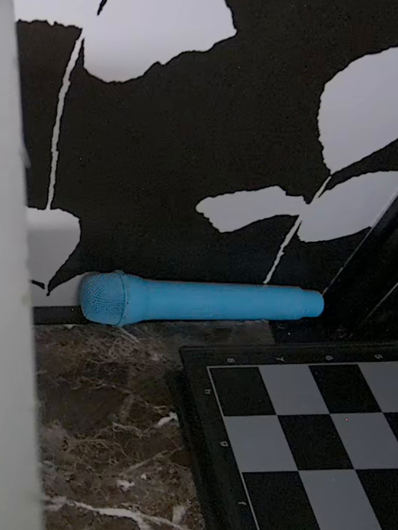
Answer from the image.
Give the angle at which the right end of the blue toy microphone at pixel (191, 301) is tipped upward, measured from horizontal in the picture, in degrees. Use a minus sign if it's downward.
-1
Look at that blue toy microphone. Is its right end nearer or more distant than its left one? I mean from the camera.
more distant
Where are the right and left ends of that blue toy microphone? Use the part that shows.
(323, 304) and (79, 299)
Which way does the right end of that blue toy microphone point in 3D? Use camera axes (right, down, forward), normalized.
[0.86, 0.03, 0.50]
